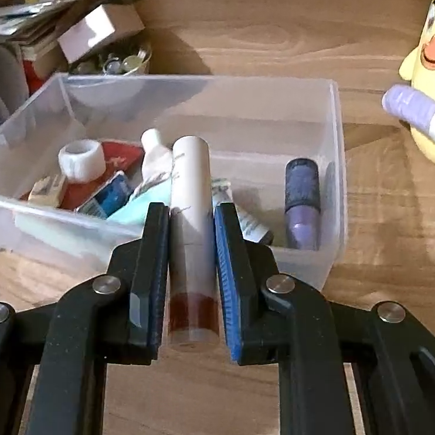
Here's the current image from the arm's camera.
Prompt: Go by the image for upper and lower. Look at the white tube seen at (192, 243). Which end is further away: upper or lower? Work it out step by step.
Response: Ends: upper (191, 136); lower (192, 349)
Axis, lower to upper (right, down, forward): [-0.05, -0.83, 0.56]
Result: the upper end

